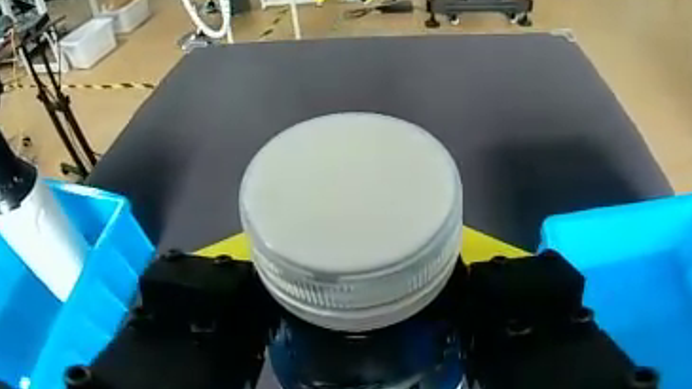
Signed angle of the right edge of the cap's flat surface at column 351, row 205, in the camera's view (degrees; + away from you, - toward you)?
-4
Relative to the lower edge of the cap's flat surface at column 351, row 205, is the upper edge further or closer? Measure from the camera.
further
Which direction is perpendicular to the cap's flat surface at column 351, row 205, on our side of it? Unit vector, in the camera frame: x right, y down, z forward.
x=-0.08, y=-0.56, z=-0.82
